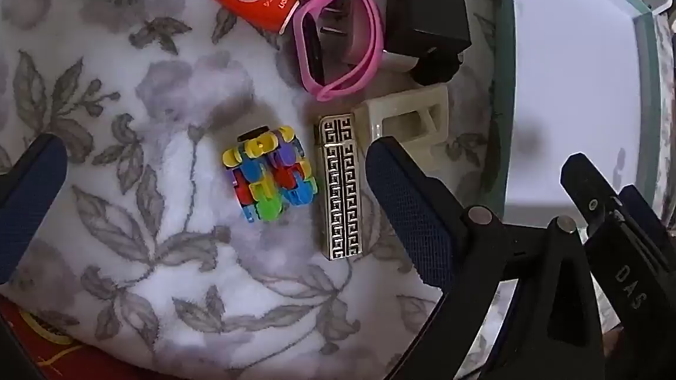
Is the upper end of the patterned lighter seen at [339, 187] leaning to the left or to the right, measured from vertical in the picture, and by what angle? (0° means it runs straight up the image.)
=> 3 deg to the left
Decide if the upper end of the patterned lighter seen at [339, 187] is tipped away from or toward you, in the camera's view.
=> toward me
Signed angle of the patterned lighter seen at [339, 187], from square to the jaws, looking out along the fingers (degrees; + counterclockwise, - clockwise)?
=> 4
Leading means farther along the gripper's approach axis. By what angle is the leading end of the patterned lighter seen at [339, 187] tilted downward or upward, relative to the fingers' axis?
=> 57 deg upward
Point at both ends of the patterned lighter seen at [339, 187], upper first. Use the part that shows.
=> [334, 115] and [341, 259]
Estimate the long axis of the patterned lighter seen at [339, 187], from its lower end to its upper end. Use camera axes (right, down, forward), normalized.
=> [-0.08, -0.98, -0.16]
